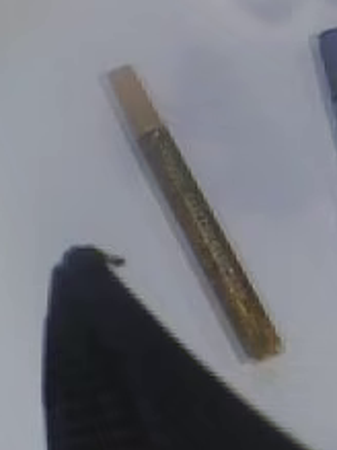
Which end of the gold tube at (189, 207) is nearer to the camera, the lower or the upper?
the lower end
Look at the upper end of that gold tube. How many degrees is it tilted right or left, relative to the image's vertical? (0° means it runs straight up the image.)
left by 27 degrees
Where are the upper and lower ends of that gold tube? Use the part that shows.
(118, 68) and (266, 357)
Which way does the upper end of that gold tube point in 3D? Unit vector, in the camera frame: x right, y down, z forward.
[-0.41, -0.89, 0.20]
